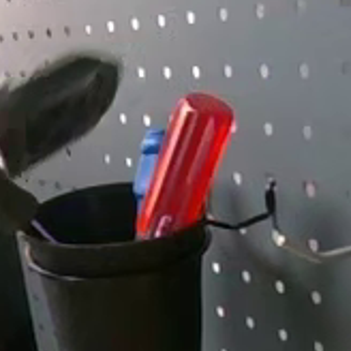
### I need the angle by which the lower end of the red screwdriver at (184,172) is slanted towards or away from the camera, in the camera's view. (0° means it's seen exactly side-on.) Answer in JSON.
{"direction": "away", "degrees": 24}

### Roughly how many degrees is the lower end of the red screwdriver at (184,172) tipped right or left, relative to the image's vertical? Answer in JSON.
{"direction": "left", "degrees": 21}

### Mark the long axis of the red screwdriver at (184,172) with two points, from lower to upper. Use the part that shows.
(156,245) and (214,96)

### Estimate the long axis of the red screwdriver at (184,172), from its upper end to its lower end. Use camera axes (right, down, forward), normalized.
[-0.33, 0.85, 0.40]

